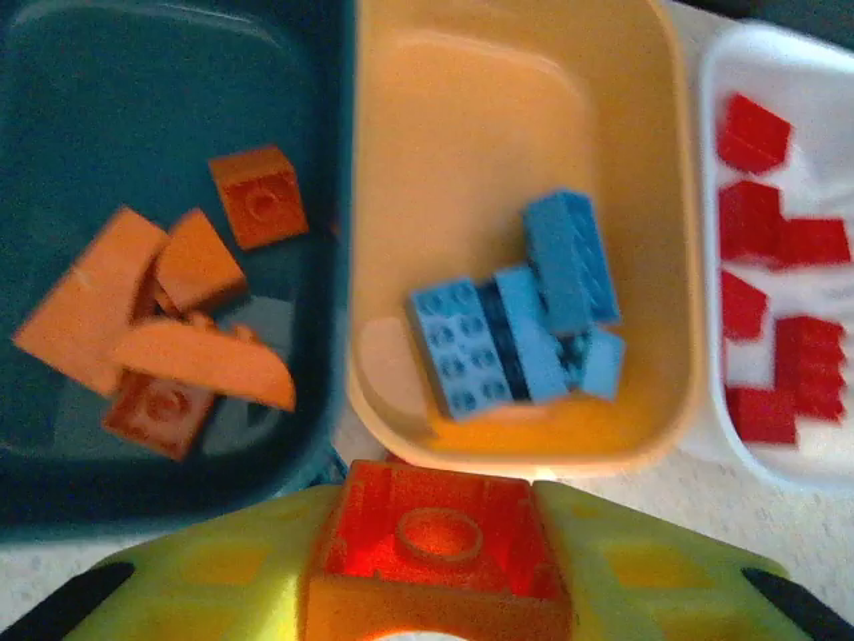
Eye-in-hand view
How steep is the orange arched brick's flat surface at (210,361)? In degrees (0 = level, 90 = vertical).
3 degrees
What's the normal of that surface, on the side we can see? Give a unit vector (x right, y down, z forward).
[0.26, -0.18, -0.95]
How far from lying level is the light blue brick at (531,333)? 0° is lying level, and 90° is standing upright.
0 degrees
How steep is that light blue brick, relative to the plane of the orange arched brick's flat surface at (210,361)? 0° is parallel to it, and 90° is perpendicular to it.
3 degrees
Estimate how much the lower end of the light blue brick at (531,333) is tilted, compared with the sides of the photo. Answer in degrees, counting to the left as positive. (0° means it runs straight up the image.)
-17
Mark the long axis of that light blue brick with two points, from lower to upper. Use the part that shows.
(551,400) and (510,267)
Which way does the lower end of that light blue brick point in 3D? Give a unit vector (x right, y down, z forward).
[0.29, 0.96, -0.05]
